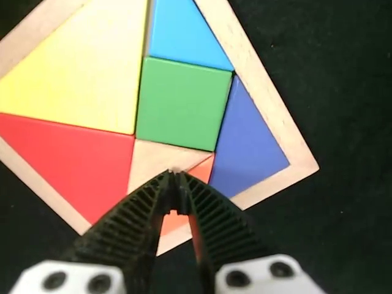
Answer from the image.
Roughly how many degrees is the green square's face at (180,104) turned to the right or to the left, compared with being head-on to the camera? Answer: to the left by 4°
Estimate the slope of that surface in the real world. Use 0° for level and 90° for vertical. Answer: 4°
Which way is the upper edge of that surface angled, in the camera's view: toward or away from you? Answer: toward me
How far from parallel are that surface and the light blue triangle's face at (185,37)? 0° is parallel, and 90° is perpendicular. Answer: 2°
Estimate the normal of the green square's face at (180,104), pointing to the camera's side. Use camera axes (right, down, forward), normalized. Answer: x=-0.02, y=0.39, z=-0.92
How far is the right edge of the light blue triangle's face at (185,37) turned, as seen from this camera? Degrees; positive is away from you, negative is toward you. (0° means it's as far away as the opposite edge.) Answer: -3
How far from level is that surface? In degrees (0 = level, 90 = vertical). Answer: 4°
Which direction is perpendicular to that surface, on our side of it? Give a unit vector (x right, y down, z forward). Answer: x=-0.01, y=0.36, z=-0.93
